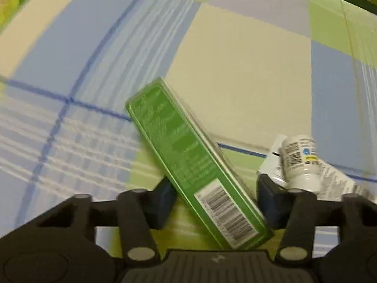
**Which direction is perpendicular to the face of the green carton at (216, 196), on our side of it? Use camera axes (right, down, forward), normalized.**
(-0.22, -0.23, -0.95)

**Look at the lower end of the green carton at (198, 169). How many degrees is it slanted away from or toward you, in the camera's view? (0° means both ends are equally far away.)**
toward me by 17 degrees

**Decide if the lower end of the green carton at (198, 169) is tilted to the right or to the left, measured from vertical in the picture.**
to the right

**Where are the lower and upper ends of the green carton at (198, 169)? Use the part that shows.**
(255, 248) and (144, 87)

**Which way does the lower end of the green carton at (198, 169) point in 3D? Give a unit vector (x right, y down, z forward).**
(0.53, 0.77, -0.35)

